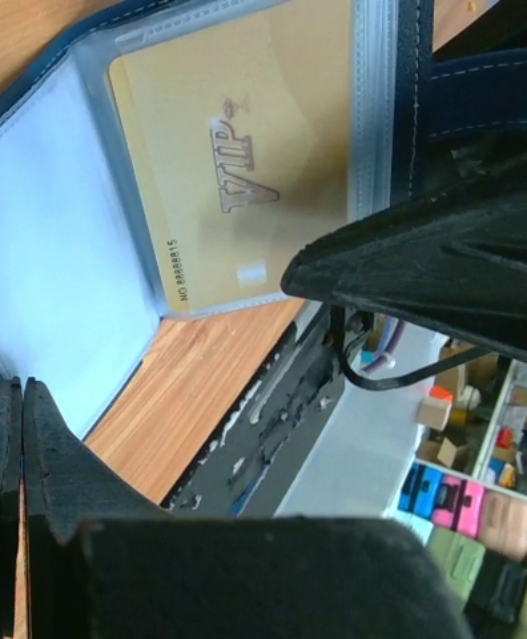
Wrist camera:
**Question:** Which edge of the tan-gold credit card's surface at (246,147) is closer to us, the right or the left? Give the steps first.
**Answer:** Normal (right, down, forward): [0.19, 0.63, -0.76]
Result: Left.

